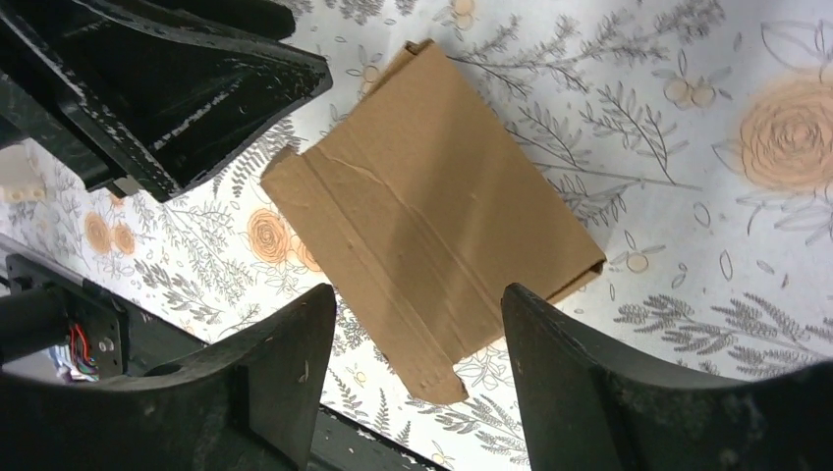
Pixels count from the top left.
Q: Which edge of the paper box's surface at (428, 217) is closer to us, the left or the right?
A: Right
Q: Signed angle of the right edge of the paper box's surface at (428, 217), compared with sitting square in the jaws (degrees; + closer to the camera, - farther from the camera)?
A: 12
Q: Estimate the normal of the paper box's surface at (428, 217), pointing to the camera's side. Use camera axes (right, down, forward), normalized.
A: x=-0.23, y=0.02, z=-0.97
